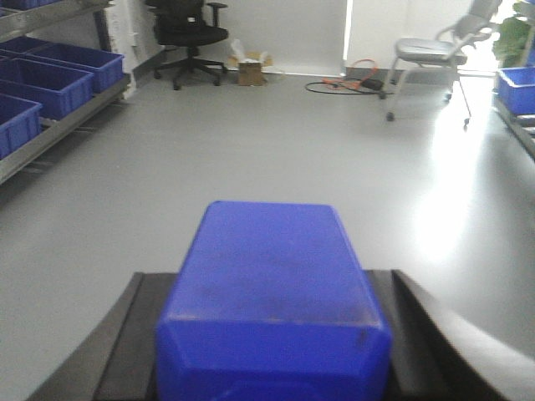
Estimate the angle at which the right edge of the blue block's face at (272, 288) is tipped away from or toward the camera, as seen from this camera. Away from the camera by 1 degree
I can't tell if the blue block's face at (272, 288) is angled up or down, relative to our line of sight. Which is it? Up
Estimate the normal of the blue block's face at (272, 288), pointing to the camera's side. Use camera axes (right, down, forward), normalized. [0.00, -0.91, -0.42]
